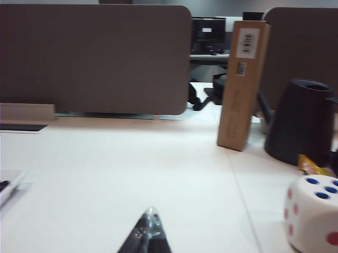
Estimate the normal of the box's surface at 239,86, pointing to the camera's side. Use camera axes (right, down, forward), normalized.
(-0.51, 0.29, -0.81)
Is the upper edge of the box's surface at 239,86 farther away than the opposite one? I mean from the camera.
No.
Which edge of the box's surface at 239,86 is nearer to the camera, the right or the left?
Right.
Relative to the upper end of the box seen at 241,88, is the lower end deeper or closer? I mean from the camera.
Deeper.
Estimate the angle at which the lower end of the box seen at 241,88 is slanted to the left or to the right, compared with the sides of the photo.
Left by 9 degrees.
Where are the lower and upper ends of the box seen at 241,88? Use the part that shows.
231,149 and 252,20
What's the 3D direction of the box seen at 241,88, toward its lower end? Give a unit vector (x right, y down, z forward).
(-0.04, 0.93, 0.37)
